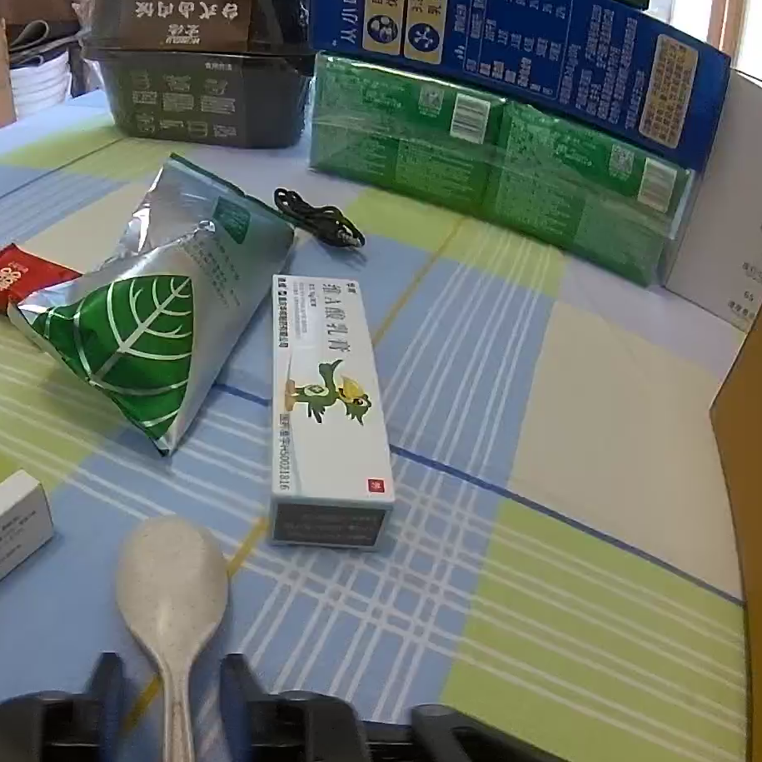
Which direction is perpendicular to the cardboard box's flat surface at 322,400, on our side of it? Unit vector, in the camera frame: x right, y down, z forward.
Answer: (0.18, -0.76, -0.63)
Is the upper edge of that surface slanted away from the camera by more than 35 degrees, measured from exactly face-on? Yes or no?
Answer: Yes.
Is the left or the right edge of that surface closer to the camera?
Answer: The left edge.
